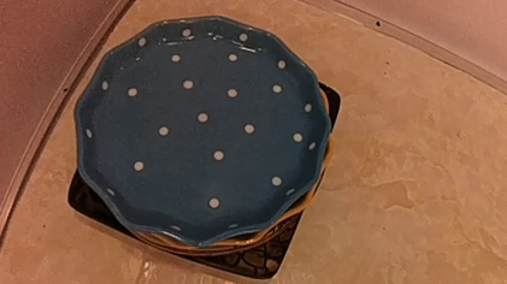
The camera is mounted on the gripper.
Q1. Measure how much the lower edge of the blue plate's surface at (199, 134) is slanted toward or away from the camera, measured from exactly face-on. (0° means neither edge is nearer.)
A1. 27 deg toward the camera

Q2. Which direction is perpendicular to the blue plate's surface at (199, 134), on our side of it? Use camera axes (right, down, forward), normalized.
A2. (0.18, -0.44, -0.88)

